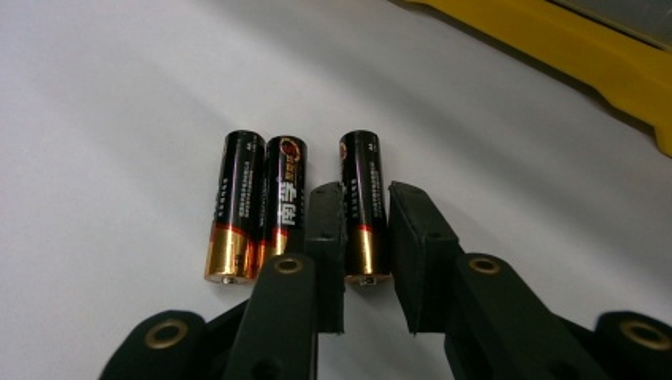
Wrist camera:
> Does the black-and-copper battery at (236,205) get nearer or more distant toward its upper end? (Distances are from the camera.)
More distant
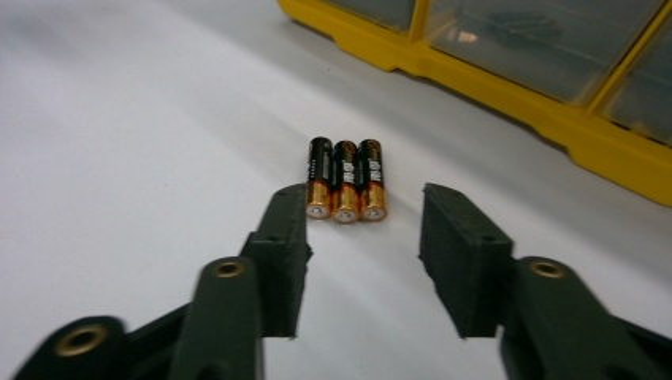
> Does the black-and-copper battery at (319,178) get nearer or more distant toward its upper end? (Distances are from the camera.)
More distant
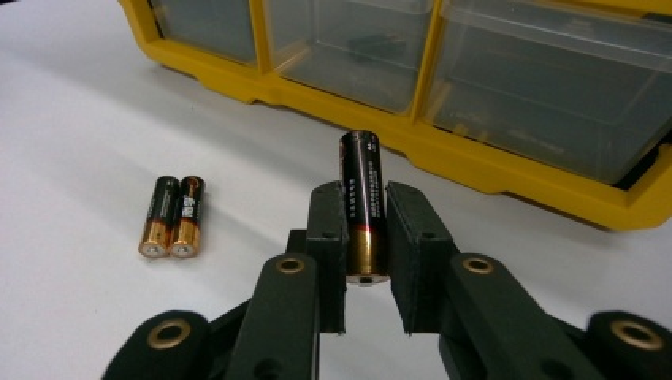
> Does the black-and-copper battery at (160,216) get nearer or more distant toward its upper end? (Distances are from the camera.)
More distant
